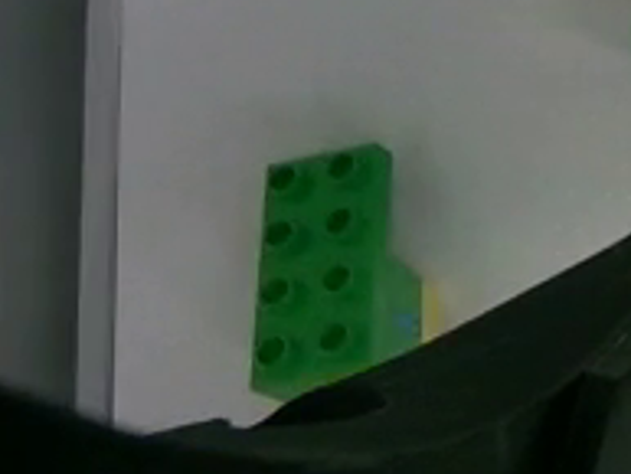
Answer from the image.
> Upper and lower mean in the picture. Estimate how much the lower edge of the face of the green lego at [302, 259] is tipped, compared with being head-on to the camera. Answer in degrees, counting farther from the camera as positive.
-21
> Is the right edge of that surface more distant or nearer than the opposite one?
Nearer
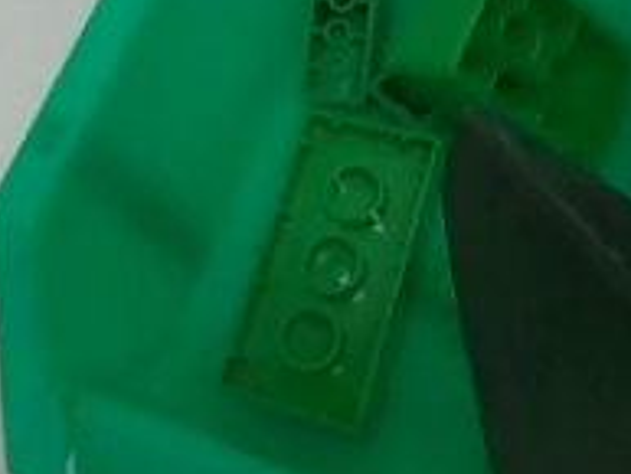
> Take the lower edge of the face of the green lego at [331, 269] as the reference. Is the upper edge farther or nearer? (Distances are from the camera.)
Farther
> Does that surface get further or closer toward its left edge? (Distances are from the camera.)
Further
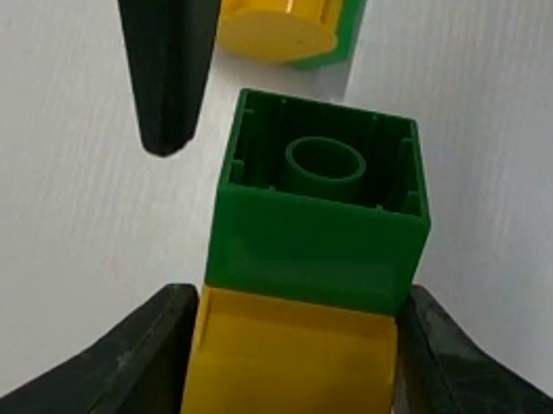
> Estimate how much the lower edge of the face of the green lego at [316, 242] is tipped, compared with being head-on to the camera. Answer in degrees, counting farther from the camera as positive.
38
